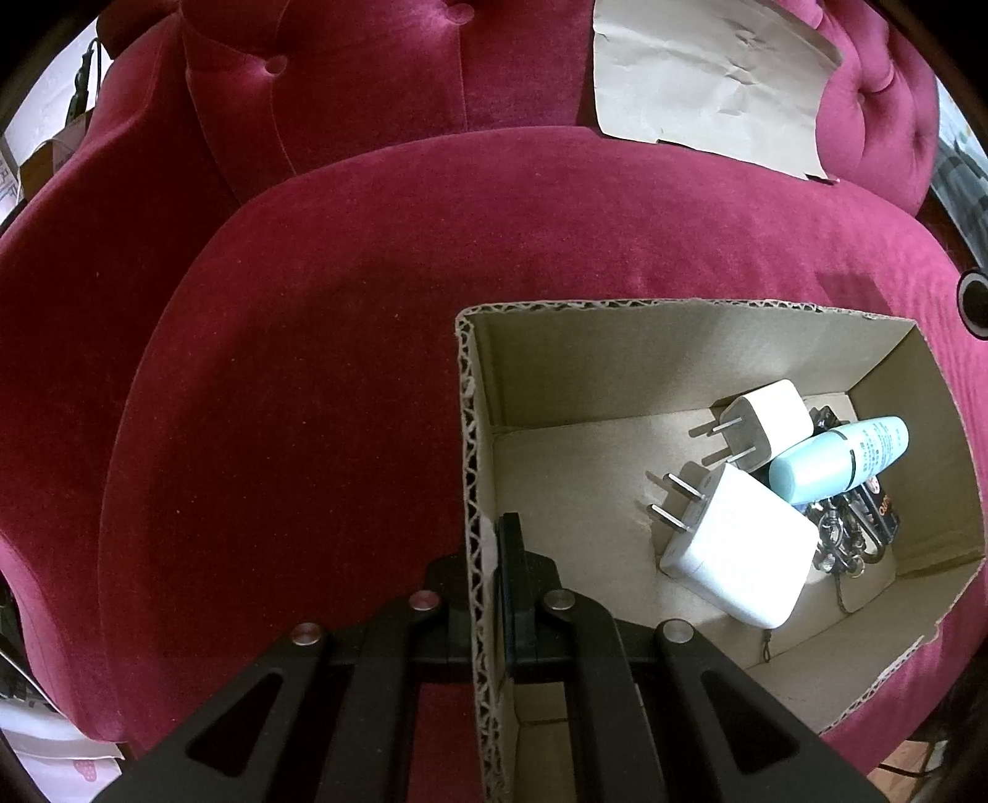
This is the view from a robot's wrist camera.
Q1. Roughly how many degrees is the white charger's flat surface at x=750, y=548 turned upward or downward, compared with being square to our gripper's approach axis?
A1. 38° up

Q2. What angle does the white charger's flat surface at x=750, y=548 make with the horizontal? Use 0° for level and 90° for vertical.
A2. 2°

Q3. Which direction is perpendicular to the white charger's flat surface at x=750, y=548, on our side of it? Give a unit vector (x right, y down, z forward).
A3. x=-0.10, y=-0.45, z=-0.89

